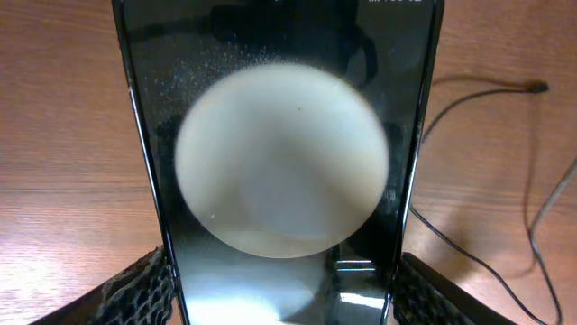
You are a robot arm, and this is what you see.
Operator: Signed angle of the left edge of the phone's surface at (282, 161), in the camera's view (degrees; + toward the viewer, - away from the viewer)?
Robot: 0
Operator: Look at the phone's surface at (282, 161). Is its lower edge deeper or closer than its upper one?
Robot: deeper
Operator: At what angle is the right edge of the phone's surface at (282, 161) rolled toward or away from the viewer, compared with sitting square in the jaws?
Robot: away by 1°
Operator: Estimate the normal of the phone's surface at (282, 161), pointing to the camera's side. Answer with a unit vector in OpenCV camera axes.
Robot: (0.02, 0.35, -0.94)
